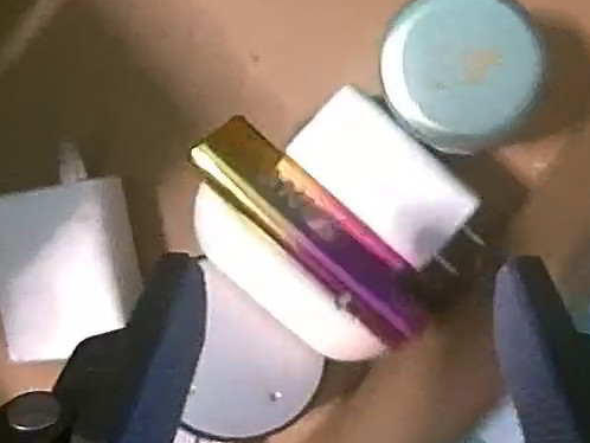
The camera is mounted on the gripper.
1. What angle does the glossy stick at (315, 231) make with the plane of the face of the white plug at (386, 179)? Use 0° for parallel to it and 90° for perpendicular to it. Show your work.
Ends: right (424, 327); left (207, 132)
Axis, left to right (right, down, forward): [0.74, 0.67, -0.06]
Other normal: [-0.15, 0.13, -0.98]
Result: 2°.
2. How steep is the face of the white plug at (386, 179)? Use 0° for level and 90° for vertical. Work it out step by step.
Normal (right, down, forward): [-0.15, 0.13, -0.98]
Up: [-0.13, 0.10, -0.99]
Result: 2°.
